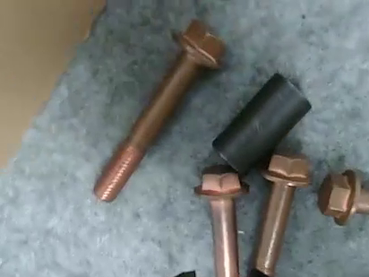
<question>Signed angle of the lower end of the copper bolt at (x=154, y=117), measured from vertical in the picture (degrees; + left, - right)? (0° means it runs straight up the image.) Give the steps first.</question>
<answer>Ends: lower (x=100, y=199); upper (x=211, y=31)
Result: 34</answer>
